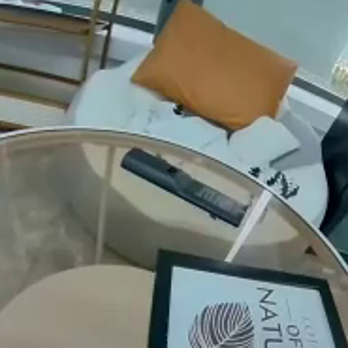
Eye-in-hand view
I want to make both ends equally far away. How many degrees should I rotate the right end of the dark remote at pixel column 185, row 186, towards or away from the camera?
turn it 8° away from the camera
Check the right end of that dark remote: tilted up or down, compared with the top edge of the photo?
down
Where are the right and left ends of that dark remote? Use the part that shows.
column 243, row 218 and column 125, row 154
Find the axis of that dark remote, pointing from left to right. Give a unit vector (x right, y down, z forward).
x=0.86, y=0.47, z=-0.19
